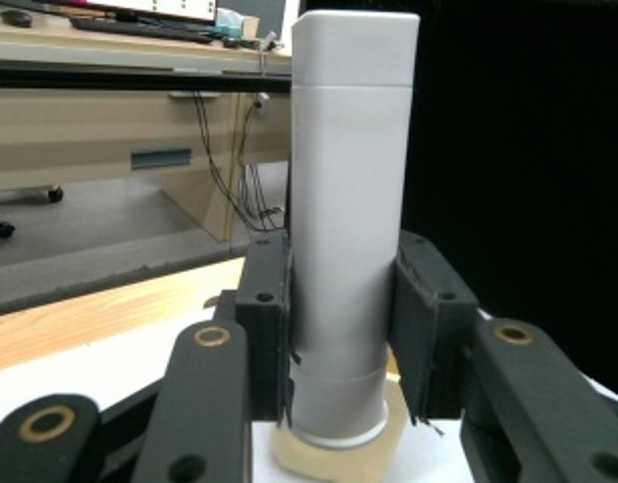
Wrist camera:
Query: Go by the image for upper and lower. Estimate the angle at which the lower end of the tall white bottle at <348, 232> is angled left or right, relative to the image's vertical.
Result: 5° left.
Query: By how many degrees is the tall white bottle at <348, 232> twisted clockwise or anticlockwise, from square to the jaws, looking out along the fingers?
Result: 3° clockwise.
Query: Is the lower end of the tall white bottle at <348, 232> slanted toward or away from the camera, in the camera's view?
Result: Away from the camera.
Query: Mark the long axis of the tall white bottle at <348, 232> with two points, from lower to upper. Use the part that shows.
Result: <329, 447> and <366, 12>
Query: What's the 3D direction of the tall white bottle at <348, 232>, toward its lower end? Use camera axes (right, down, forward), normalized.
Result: x=-0.06, y=0.96, z=0.29
